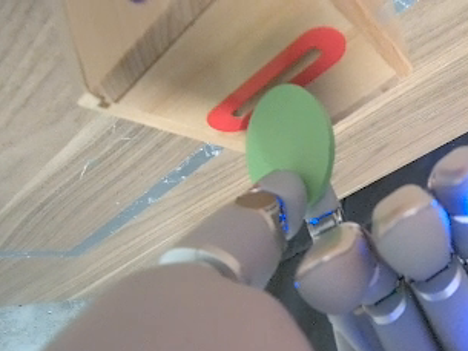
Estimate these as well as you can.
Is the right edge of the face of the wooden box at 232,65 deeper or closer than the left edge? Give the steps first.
Normal (right, down, forward): (0.20, 0.89, -0.41)
Result: deeper

